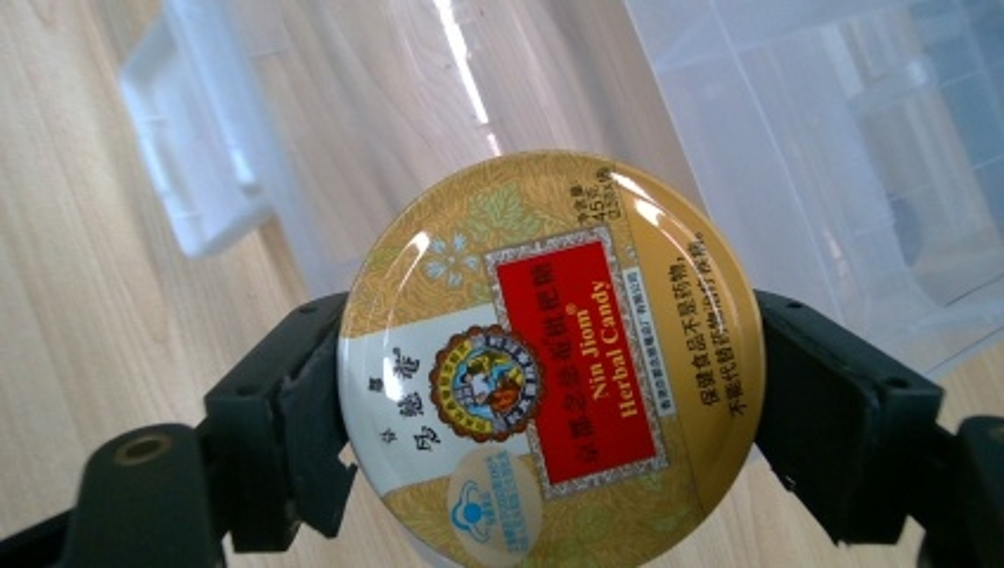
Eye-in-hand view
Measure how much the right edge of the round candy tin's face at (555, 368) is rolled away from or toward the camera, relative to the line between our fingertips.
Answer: 2° away
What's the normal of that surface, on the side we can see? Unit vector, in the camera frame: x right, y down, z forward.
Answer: [0.04, -0.02, -1.00]
